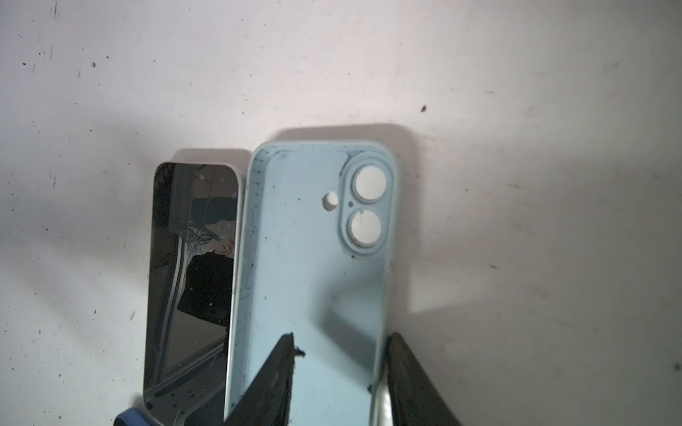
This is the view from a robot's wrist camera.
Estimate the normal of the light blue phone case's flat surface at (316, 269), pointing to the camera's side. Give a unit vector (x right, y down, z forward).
x=-0.37, y=0.01, z=-0.93
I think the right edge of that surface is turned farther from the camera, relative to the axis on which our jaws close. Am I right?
No.
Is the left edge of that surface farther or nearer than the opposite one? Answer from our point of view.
Farther.
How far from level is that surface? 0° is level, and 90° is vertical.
1 degree.
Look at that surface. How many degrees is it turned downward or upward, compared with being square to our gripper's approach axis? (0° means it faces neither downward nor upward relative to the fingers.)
Upward by 27 degrees.
